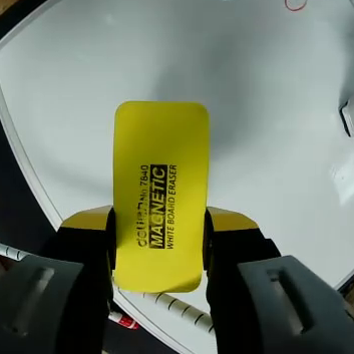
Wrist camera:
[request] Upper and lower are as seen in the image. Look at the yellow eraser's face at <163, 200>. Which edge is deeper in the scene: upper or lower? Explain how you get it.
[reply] Normal (right, down, forward): (0.05, 0.12, -0.99)
Result: lower
